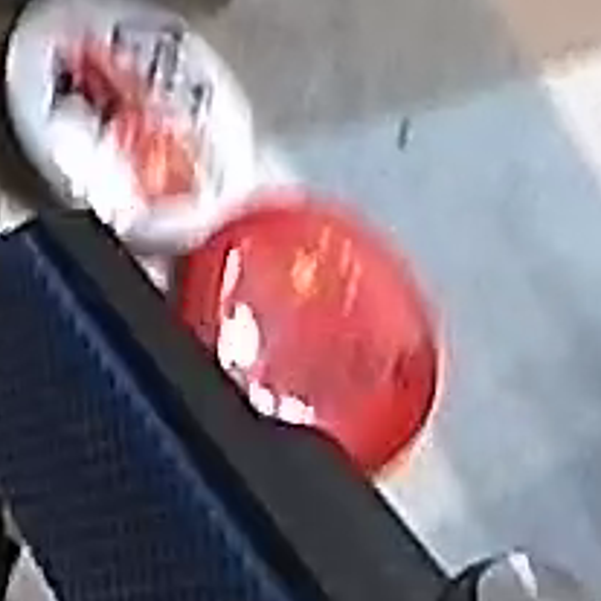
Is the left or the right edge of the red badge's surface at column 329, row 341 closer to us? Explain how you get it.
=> Normal (right, down, forward): x=0.54, y=-0.40, z=-0.74
Result: the left edge
